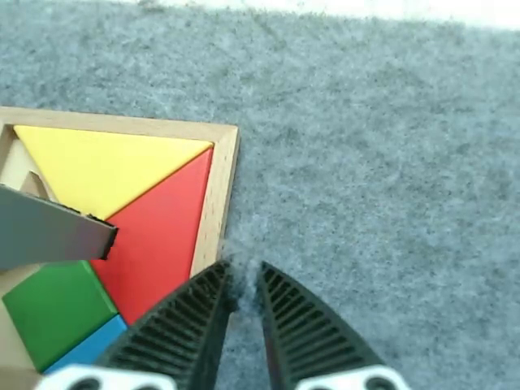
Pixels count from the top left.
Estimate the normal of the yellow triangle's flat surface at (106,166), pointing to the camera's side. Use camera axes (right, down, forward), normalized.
(-0.06, -0.34, -0.94)
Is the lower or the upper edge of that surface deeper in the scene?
Upper
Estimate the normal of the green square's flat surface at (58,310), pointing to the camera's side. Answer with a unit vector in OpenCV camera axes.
(-0.07, -0.33, -0.94)
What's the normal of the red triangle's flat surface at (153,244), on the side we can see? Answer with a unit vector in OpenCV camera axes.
(-0.05, -0.33, -0.94)
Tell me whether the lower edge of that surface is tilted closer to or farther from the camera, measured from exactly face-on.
Closer
